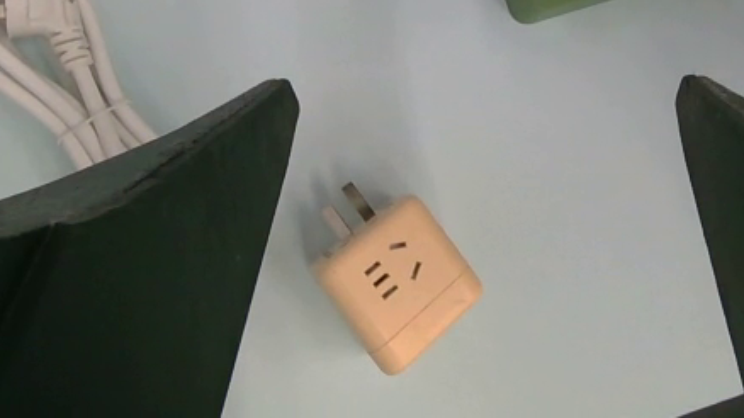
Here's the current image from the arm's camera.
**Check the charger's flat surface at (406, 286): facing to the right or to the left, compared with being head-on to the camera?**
To the right.

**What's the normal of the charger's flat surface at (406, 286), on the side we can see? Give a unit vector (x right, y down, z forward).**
[0.13, -0.12, -0.98]

